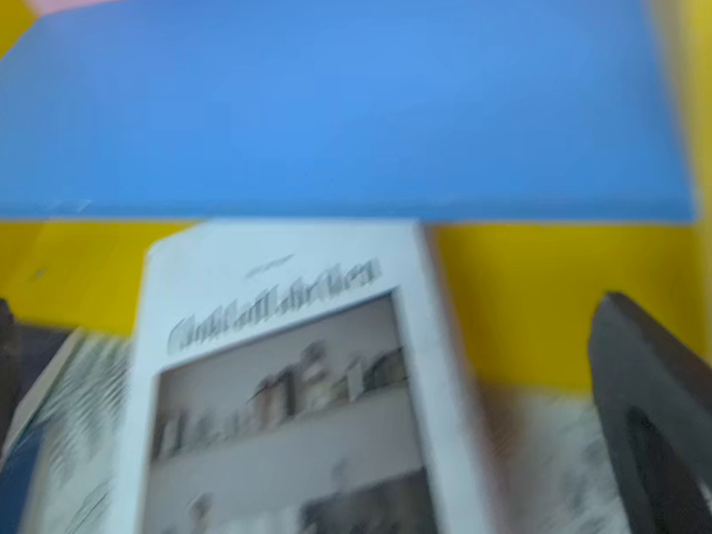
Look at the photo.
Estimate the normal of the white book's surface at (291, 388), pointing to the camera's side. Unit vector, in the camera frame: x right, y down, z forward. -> [-0.37, -0.43, -0.82]
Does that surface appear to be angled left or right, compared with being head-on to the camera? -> left
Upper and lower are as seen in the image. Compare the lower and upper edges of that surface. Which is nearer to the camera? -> lower
